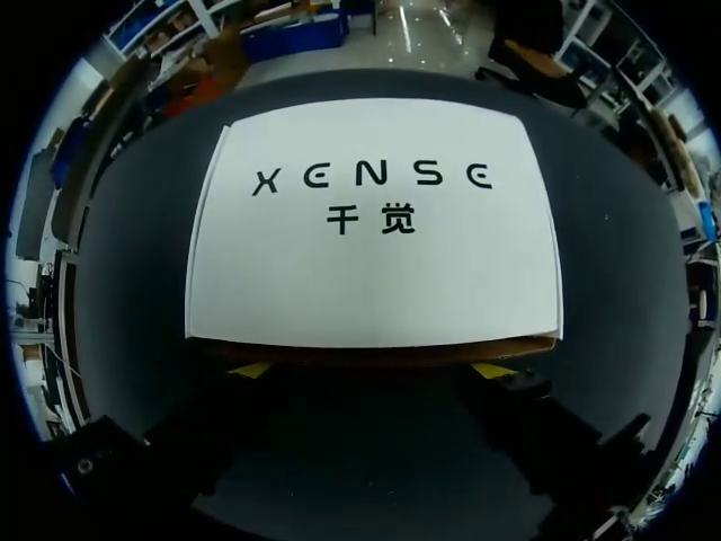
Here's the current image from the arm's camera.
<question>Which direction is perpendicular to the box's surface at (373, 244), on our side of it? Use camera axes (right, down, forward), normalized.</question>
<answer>x=-0.05, y=-0.19, z=-0.98</answer>
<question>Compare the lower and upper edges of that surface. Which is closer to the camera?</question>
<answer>the lower edge</answer>
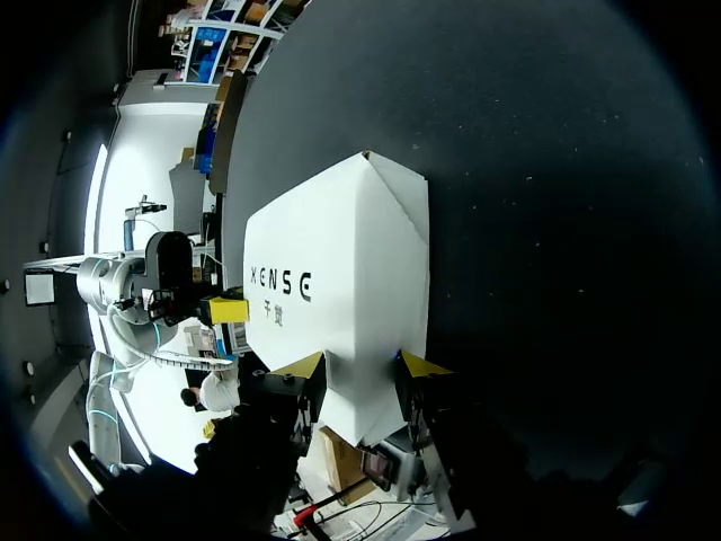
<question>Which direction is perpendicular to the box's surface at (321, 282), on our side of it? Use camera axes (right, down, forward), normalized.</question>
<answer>x=-0.75, y=0.01, z=-0.66</answer>
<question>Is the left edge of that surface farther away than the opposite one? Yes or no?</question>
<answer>yes</answer>
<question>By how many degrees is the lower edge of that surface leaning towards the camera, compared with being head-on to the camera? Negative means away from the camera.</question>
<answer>-5</answer>
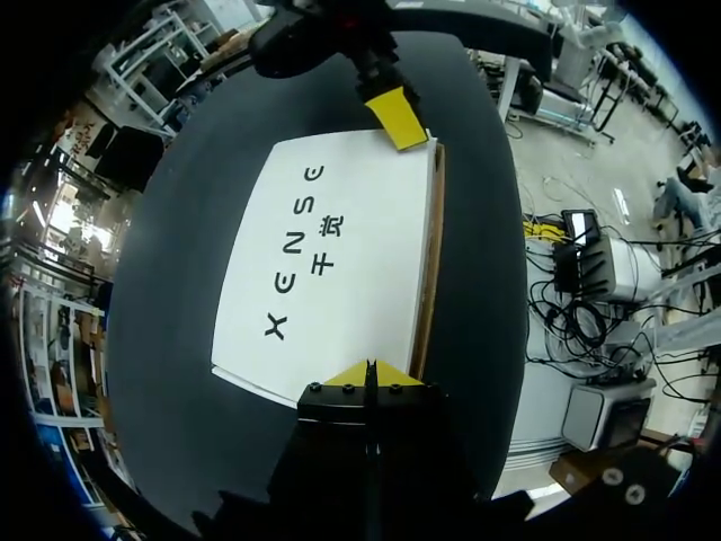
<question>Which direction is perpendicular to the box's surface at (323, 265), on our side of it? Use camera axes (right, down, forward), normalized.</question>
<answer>x=-0.29, y=-0.28, z=-0.92</answer>
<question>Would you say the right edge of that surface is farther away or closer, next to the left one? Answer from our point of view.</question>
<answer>closer</answer>
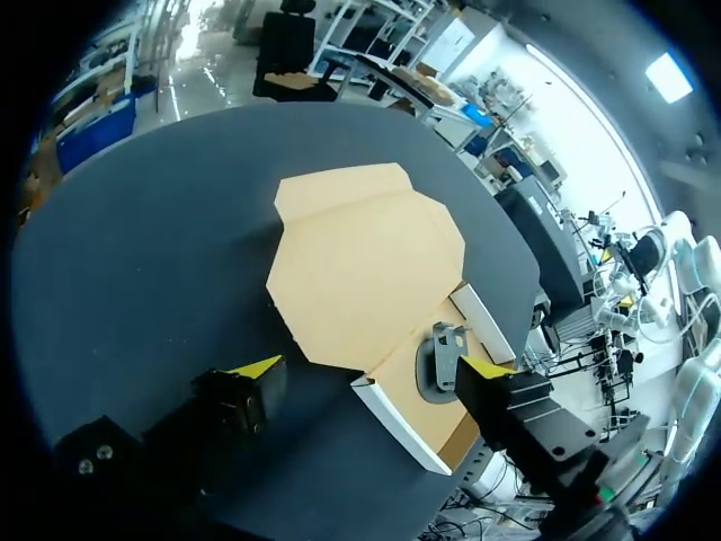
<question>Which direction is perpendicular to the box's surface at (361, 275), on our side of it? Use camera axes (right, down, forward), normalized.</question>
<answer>x=0.53, y=-0.30, z=-0.79</answer>
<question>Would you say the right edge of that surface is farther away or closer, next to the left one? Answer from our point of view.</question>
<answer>farther away</answer>
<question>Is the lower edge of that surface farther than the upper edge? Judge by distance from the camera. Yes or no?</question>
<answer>no</answer>
